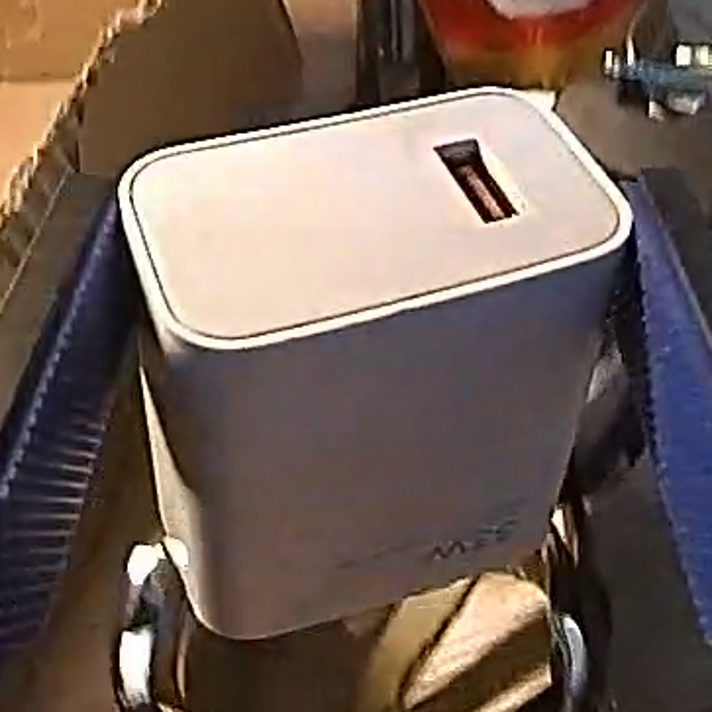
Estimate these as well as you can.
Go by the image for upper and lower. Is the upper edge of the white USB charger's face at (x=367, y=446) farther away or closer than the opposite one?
Closer.

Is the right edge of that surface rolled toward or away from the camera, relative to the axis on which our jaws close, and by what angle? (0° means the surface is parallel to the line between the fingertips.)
Away by 16°.

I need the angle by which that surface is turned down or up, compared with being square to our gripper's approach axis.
Down by 2°.

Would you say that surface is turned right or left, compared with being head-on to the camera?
Right.

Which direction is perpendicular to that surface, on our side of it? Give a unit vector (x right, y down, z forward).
x=0.28, y=0.62, z=-0.74

